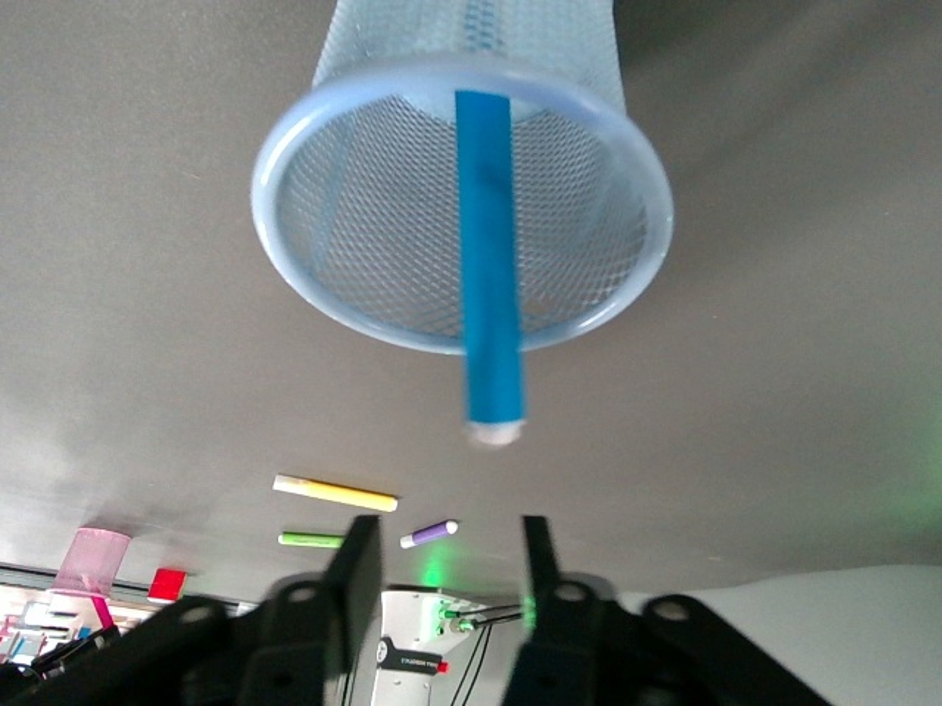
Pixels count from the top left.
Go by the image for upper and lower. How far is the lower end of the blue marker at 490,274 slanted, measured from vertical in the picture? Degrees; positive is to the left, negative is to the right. -3
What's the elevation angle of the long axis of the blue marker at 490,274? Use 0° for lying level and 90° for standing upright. 59 degrees
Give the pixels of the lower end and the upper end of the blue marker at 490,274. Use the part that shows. 498,445 and 481,89
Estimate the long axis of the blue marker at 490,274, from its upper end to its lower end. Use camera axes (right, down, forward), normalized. x=0.05, y=1.00, z=-0.02
